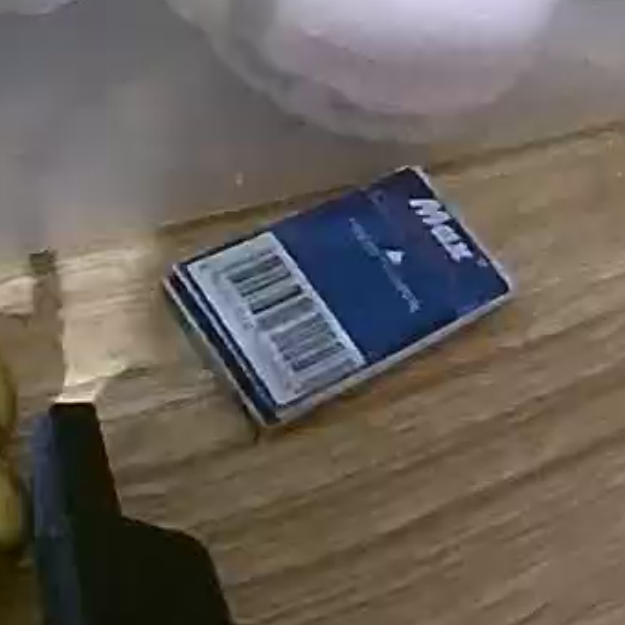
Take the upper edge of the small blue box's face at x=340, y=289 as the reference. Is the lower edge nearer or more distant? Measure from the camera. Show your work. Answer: Normal (right, down, forward): [0.29, -0.55, -0.79]
Result: nearer
